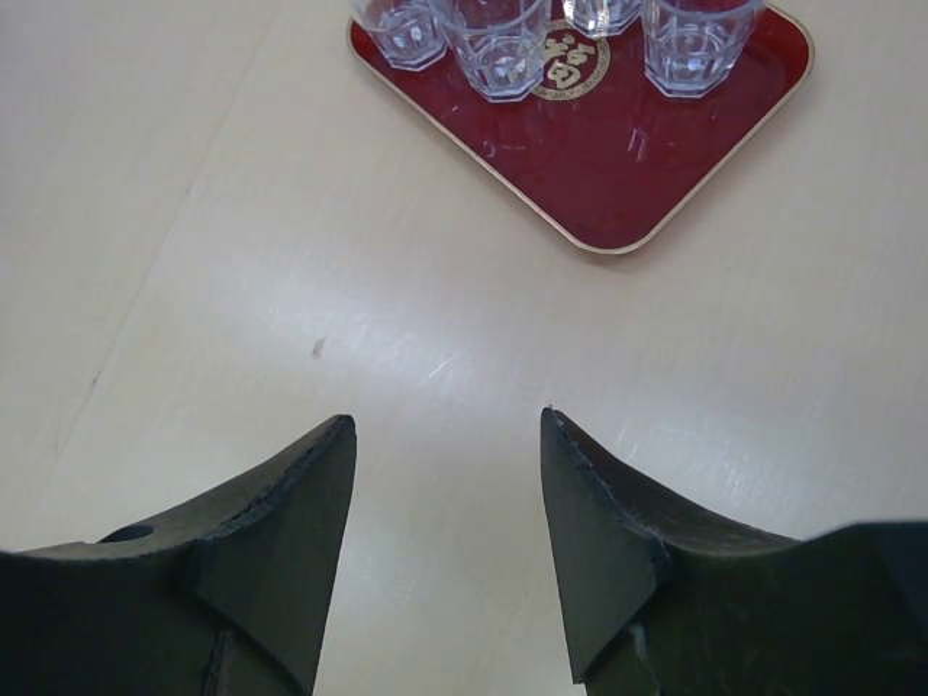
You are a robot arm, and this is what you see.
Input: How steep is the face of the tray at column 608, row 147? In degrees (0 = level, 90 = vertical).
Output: 2 deg.
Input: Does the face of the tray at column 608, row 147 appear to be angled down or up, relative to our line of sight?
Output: Up.
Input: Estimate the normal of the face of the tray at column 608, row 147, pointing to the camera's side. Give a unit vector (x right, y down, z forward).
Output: (-0.21, -0.22, -0.95)
